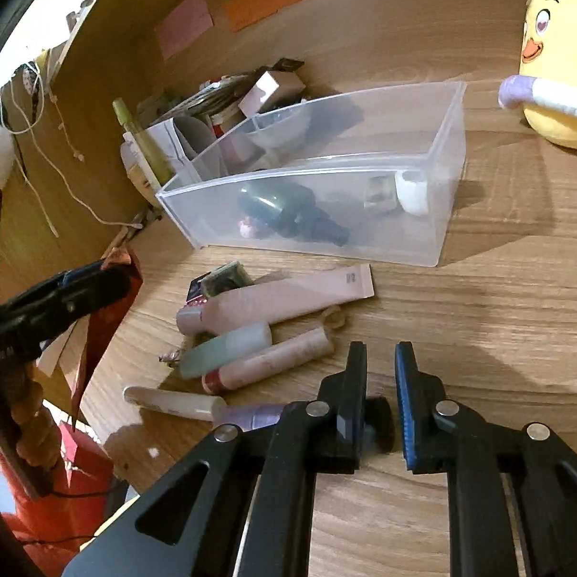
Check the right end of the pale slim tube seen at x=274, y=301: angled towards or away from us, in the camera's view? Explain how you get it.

Ends: right x=372, y=278; left x=177, y=324
Axis, left to right (right, down, forward): [0.92, -0.22, -0.31]
Result: towards us

